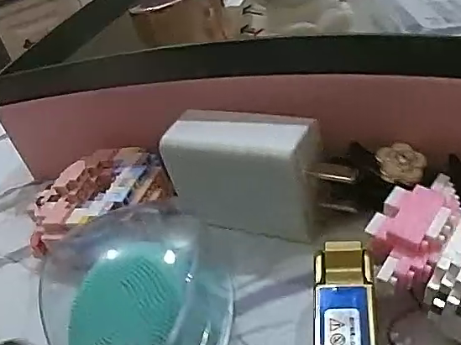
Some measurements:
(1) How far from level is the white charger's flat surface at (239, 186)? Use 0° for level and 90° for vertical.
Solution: 86 degrees.
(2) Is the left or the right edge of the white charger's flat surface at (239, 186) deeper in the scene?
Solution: Left.
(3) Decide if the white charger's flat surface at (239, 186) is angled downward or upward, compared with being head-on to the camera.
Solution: Down.
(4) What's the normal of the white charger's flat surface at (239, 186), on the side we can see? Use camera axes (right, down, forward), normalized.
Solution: x=-0.47, y=0.57, z=-0.67
